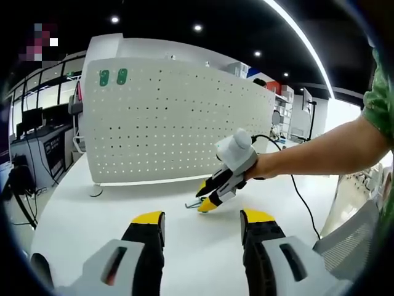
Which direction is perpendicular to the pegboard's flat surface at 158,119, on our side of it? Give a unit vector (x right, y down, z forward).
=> [0.39, 0.31, -0.86]
